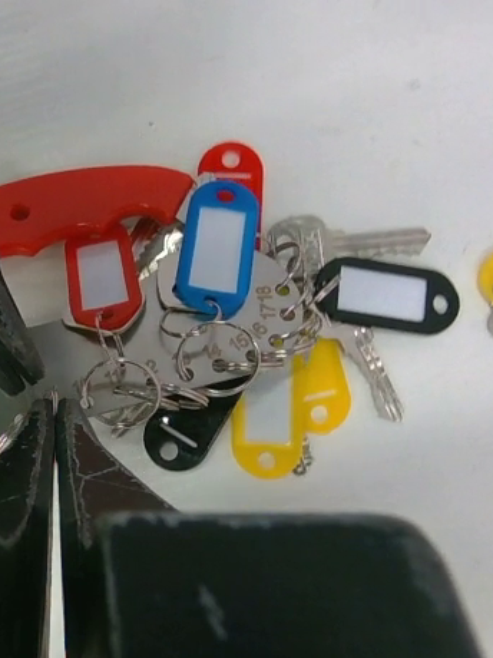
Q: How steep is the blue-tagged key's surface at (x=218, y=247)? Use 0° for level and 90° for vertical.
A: 12 degrees
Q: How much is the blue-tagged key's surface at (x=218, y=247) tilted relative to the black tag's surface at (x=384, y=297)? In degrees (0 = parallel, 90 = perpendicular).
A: 13 degrees
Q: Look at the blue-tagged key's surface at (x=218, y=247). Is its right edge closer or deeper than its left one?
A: Deeper
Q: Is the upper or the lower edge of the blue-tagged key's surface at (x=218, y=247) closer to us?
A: The lower edge
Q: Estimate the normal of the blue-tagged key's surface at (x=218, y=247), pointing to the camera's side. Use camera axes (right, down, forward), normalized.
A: [0.24, -0.31, -0.92]
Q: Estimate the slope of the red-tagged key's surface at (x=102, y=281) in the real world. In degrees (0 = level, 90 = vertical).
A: 10 degrees
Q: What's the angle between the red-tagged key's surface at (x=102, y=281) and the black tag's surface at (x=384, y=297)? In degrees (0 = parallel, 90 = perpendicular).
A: 13 degrees
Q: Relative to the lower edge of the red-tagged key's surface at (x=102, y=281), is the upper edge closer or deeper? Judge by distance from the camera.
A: Deeper
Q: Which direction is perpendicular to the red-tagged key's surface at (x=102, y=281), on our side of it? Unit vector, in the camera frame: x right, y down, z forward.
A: [0.12, -0.23, -0.96]
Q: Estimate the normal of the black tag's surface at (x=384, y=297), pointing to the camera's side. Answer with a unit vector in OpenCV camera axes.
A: [0.32, -0.10, -0.94]
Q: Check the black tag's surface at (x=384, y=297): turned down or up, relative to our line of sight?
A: Up
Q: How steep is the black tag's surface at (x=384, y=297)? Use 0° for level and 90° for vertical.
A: 5 degrees
